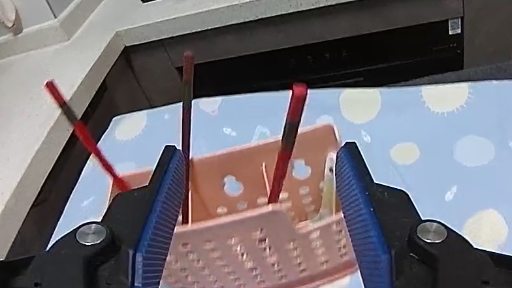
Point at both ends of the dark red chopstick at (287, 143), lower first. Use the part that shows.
(271, 203) and (301, 83)

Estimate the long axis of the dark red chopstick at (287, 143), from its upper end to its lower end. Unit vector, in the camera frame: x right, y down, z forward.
[-0.11, 0.65, 0.75]

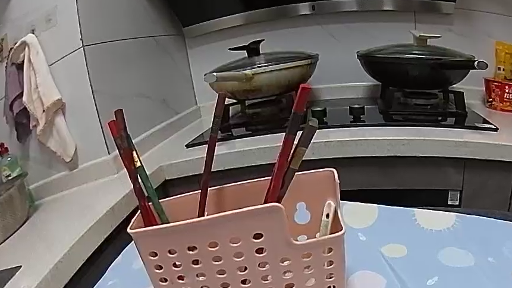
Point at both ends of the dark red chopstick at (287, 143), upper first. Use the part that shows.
(308, 84) and (269, 204)

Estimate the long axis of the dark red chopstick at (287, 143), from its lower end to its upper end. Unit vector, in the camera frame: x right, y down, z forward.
[0.21, -0.91, -0.36]

